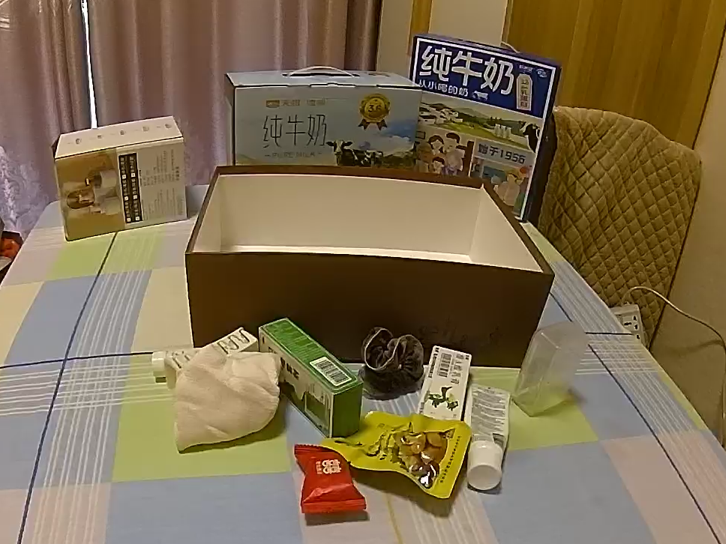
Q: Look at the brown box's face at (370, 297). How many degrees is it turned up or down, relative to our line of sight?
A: down by 32 degrees
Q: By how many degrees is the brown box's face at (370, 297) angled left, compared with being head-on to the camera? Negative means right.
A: -7
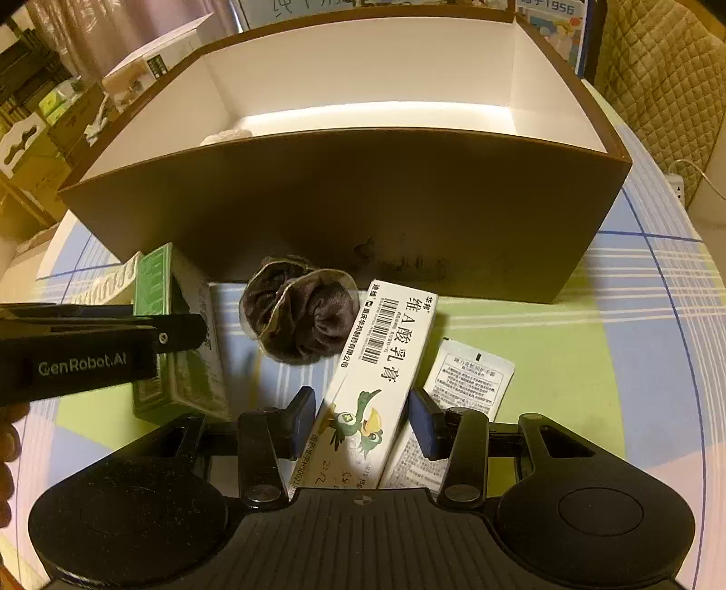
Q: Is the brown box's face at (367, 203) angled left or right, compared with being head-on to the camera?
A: left
